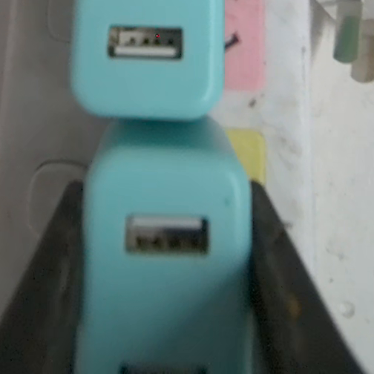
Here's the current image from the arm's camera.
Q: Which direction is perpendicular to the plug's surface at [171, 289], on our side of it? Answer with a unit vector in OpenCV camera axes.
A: [0.06, 0.27, -0.96]
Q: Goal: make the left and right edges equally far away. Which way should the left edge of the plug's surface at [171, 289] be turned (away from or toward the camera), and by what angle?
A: Turn it 2 degrees away from the camera.
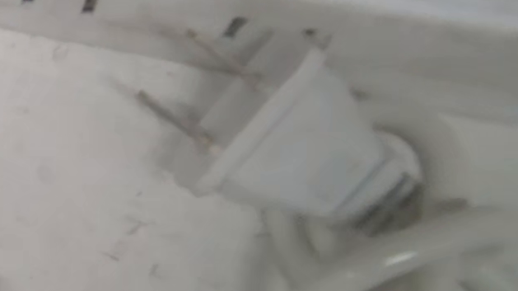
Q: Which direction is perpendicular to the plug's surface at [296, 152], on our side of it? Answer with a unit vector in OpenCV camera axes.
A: [0.38, 0.27, -0.88]
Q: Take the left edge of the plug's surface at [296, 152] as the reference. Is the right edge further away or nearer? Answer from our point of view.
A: Further away.
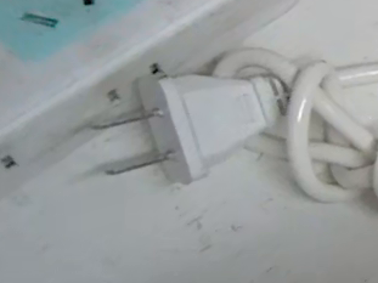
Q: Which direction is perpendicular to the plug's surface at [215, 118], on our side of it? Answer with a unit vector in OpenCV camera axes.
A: [0.30, -0.03, -0.95]
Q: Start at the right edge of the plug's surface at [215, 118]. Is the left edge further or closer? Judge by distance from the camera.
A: Closer.
